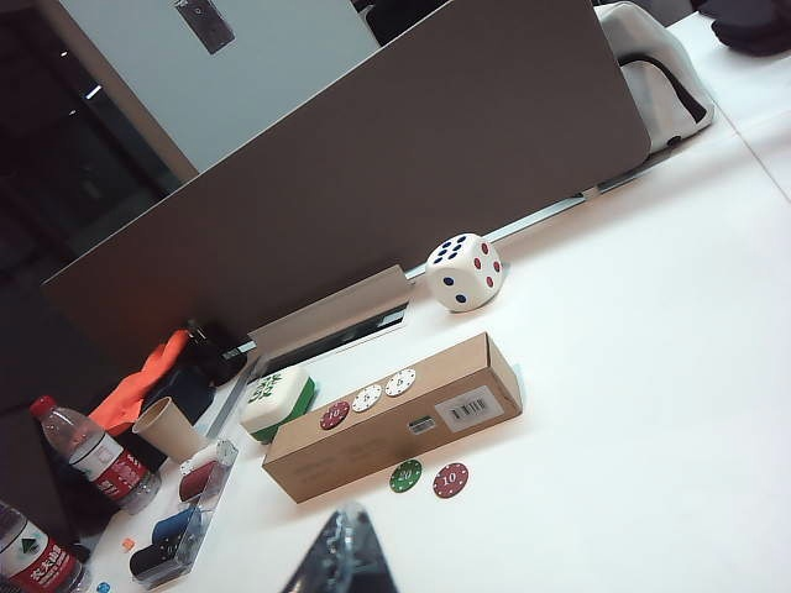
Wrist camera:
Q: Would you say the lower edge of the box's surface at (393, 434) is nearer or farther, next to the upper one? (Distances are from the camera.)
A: farther
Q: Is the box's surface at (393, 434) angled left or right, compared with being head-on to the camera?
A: left
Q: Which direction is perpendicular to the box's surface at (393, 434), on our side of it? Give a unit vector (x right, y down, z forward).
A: (-0.13, 0.47, -0.87)
